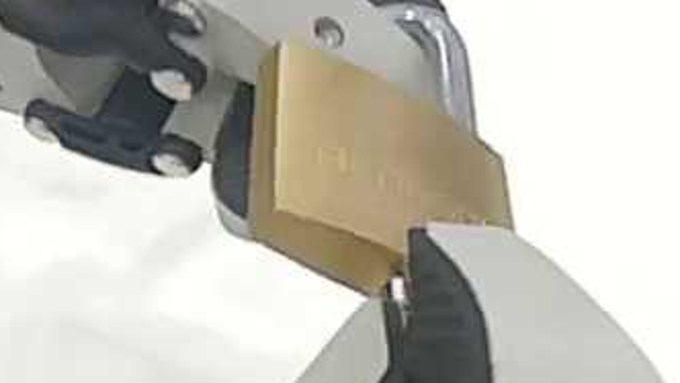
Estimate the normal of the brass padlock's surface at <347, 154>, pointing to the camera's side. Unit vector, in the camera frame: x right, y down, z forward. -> x=0.52, y=-0.34, z=-0.78
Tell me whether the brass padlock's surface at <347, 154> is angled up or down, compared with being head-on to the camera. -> Up
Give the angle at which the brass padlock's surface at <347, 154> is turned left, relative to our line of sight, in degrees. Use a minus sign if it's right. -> -35
